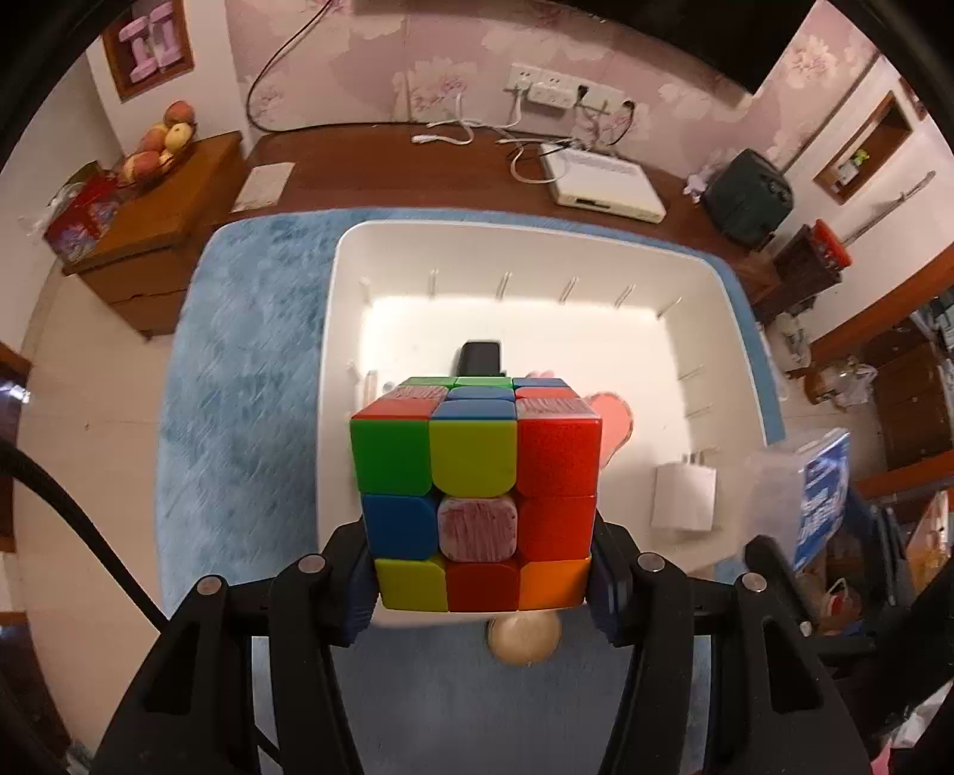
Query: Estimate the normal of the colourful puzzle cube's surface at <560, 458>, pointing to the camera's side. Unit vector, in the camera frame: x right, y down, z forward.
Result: (-0.02, 0.18, -0.98)
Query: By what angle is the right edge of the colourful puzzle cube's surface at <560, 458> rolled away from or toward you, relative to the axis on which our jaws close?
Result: 2 deg toward me
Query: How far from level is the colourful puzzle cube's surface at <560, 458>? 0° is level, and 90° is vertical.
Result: 31 deg
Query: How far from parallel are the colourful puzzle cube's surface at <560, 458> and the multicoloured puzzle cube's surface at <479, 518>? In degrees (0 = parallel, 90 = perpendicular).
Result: 1 deg
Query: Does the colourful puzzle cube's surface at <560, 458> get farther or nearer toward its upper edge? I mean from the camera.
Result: nearer
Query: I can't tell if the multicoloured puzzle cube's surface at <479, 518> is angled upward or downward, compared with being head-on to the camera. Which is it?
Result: downward
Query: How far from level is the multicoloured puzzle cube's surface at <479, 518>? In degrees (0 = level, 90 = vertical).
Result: 31 deg
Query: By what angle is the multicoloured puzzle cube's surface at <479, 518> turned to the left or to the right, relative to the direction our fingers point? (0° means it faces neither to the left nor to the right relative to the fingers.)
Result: 2 deg to the left
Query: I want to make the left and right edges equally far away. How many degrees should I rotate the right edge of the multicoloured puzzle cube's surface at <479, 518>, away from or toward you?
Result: turn it 1 deg away from me
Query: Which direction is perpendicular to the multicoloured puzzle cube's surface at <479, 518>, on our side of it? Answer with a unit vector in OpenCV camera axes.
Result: (-0.02, 0.17, -0.99)
